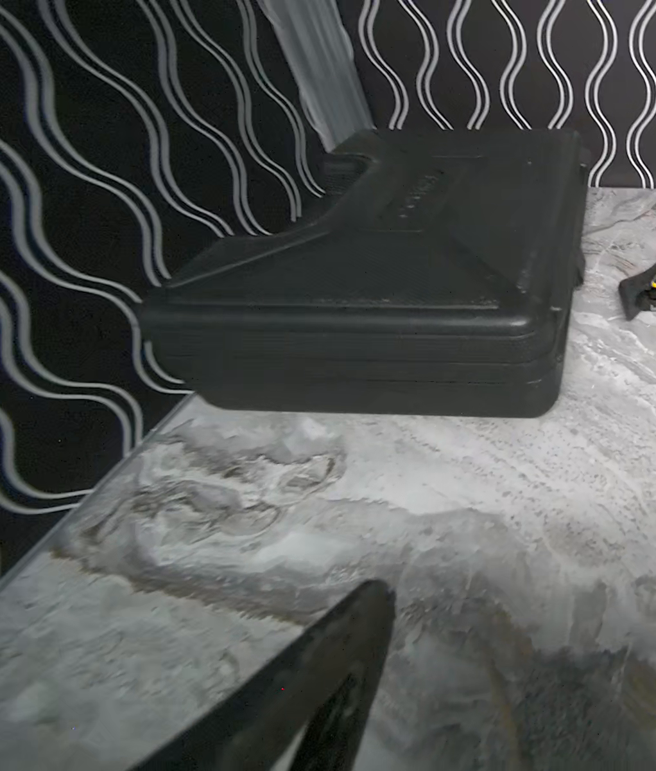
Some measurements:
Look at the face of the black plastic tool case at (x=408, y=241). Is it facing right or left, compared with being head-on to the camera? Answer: Left
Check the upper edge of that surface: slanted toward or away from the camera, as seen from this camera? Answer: Away
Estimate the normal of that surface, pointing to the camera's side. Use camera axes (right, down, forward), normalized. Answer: [-0.39, -0.69, -0.61]
